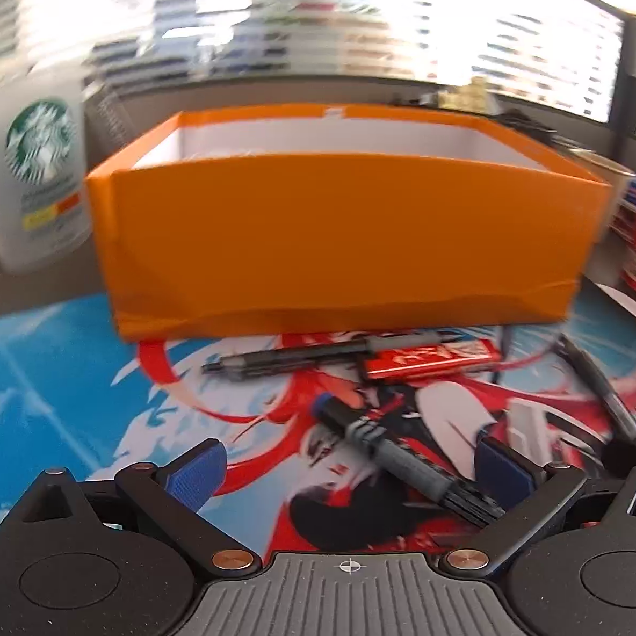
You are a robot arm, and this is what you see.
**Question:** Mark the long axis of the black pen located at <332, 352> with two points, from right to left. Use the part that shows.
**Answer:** <461, 331> and <202, 373>

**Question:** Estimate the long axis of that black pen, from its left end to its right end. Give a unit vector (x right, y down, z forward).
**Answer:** [0.98, -0.14, 0.11]

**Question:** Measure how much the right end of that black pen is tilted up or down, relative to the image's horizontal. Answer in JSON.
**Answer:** {"direction": "up", "degrees": 9}

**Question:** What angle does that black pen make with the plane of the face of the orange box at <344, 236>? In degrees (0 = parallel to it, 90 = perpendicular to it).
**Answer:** 6°.

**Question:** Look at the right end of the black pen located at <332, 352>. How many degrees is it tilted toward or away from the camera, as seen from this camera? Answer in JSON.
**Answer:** {"direction": "away", "degrees": 8}

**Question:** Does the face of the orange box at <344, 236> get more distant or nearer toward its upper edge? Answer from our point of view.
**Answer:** Nearer.

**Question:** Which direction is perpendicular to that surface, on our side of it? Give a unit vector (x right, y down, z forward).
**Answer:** [0.07, 0.59, -0.81]

